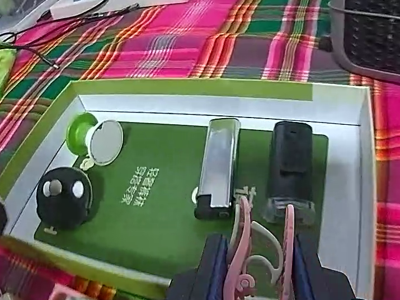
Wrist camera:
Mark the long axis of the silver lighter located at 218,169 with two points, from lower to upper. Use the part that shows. 211,221 and 225,117
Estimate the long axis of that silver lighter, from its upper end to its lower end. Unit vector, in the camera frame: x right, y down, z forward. x=-0.14, y=0.74, z=-0.66
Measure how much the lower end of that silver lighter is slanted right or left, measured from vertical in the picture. left by 8 degrees
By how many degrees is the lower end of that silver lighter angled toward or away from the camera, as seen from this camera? toward the camera by 39 degrees
